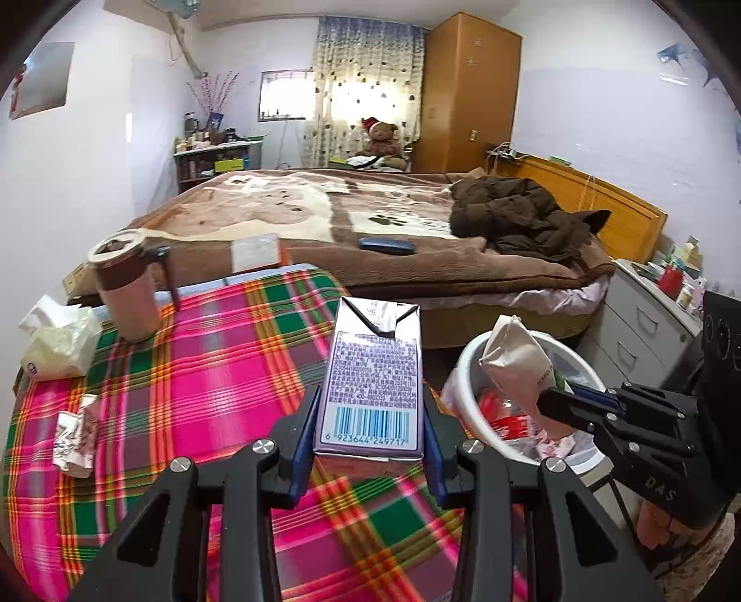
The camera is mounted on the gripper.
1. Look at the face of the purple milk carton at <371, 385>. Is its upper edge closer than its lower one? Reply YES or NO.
NO
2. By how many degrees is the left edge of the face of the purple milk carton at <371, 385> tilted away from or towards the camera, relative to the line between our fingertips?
4 degrees towards
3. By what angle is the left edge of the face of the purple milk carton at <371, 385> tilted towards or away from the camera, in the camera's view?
6 degrees towards
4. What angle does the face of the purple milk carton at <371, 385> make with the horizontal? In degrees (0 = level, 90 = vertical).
14 degrees
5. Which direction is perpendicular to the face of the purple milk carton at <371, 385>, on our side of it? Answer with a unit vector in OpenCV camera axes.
[0.09, -0.67, -0.73]
